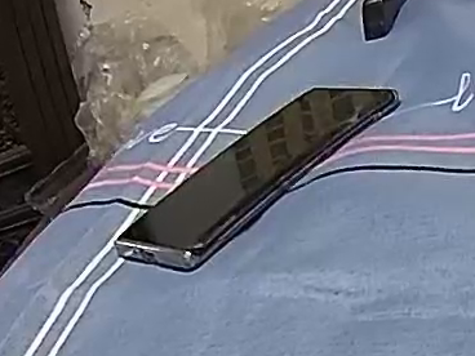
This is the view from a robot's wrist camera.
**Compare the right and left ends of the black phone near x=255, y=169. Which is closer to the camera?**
left

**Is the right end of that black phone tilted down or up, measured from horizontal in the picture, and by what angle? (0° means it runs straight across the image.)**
36° up

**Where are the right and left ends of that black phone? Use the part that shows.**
x=389, y=80 and x=129, y=270

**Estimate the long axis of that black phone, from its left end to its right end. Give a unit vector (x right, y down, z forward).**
(0.75, -0.50, 0.43)

